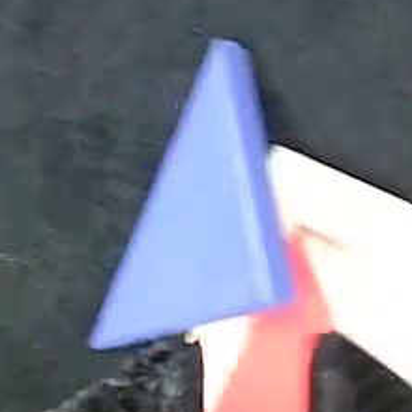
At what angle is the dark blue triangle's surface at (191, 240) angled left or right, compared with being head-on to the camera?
37 degrees left

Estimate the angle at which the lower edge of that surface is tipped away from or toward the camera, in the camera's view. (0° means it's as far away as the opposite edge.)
8 degrees away from the camera

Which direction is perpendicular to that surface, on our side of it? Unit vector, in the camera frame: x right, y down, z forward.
[-0.59, 0.08, -0.80]

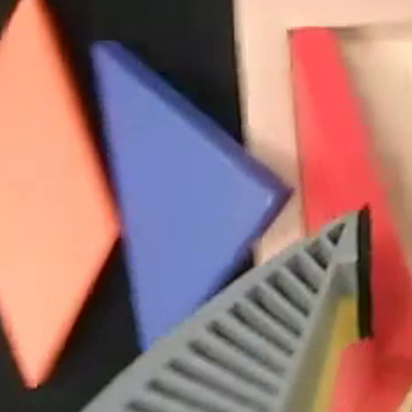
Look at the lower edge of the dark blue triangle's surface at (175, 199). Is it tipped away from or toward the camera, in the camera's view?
Away from the camera

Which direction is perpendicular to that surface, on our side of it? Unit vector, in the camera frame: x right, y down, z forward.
[-0.46, 0.23, -0.86]

